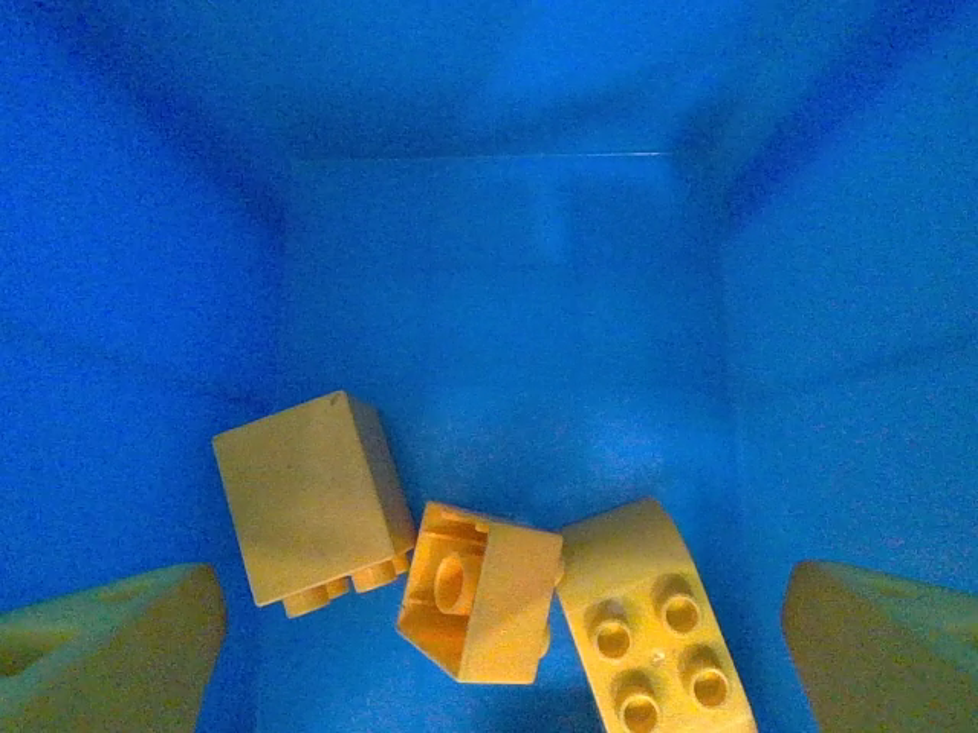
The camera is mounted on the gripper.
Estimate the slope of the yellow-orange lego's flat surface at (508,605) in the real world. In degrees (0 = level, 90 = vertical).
34 degrees
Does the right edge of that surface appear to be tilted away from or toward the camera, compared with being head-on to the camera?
away from the camera
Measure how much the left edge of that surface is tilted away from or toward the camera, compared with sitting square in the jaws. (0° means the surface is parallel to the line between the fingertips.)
31 degrees toward the camera
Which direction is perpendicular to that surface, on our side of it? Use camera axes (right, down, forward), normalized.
x=0.50, y=-0.10, z=-0.86
